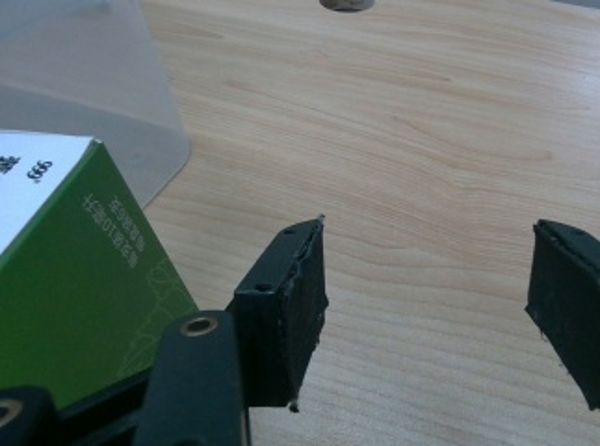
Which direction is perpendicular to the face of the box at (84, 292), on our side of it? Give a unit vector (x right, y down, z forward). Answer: [0.97, 0.11, -0.20]
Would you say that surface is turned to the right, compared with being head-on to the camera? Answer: yes
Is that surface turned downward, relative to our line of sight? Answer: yes
